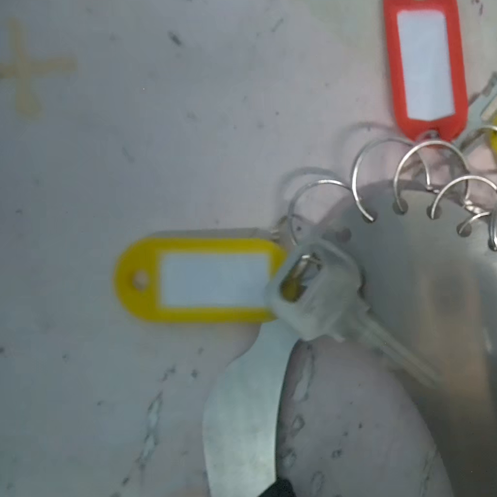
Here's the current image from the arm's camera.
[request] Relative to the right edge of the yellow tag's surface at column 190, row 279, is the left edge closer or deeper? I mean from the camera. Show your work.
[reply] Normal (right, down, forward): x=-0.41, y=-0.10, z=-0.90
Result: deeper
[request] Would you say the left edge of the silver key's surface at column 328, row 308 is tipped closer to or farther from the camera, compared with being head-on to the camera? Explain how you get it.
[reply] Normal (right, down, forward): x=-0.35, y=-0.03, z=-0.94
Result: farther from the camera
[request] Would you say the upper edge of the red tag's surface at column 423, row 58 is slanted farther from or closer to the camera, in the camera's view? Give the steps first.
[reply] Normal (right, down, forward): x=-0.41, y=-0.10, z=-0.91
Result: farther from the camera
